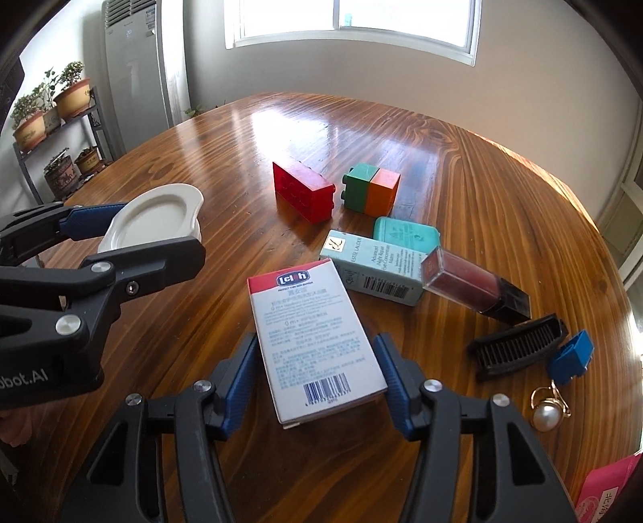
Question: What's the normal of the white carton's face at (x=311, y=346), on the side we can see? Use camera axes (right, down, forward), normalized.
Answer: [-0.02, -0.66, -0.75]

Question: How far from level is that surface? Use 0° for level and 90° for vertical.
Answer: 3°.

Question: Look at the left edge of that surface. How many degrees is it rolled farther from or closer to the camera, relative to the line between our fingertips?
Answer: 2° farther.

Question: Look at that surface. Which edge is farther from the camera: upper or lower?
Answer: Upper.

